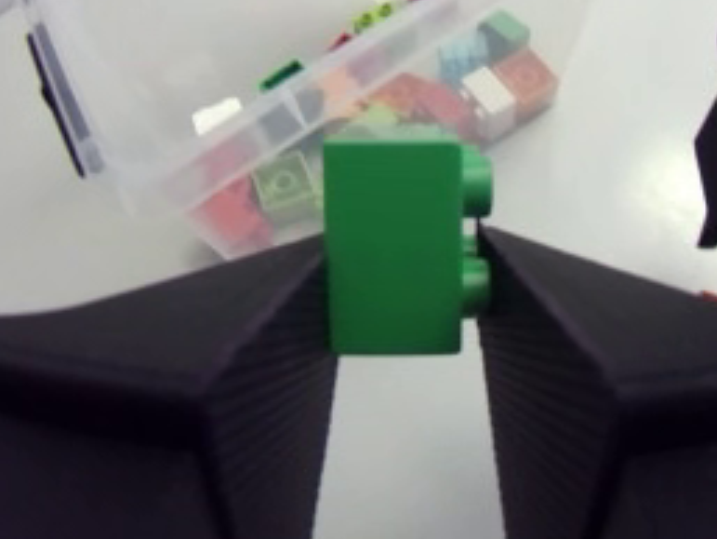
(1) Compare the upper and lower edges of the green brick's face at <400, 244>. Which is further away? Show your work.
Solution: Normal (right, down, forward): [-0.04, 0.29, -0.96]
Result: Lower
